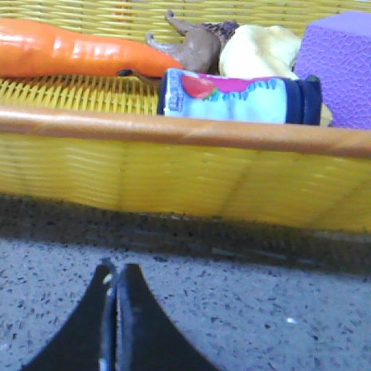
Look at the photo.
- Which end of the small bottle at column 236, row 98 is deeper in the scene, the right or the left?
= The right end
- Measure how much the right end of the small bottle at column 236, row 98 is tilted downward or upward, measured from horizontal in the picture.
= Downward by 5°
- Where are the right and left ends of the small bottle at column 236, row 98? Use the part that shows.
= column 323, row 106 and column 159, row 92
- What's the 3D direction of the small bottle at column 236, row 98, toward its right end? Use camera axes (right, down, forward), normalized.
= (0.99, 0.11, 0.10)
